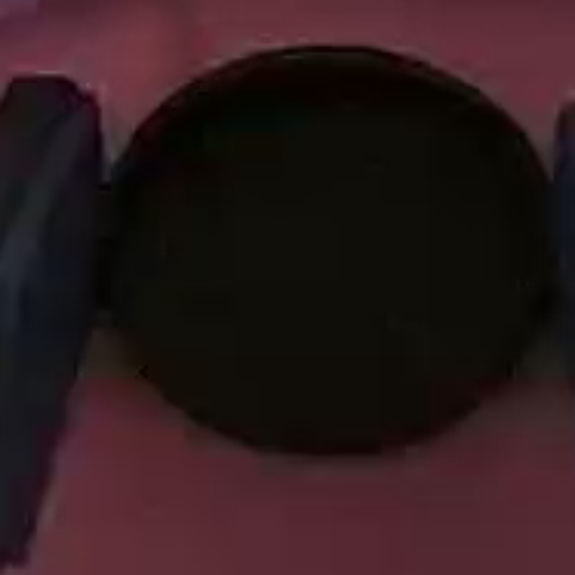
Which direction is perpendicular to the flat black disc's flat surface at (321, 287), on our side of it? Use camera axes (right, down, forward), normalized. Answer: (-0.01, -0.16, -0.99)
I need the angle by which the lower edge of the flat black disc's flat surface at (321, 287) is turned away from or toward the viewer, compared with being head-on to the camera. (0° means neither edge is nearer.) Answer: 9° toward.
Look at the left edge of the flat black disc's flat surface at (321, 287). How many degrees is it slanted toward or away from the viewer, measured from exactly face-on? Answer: 0°.
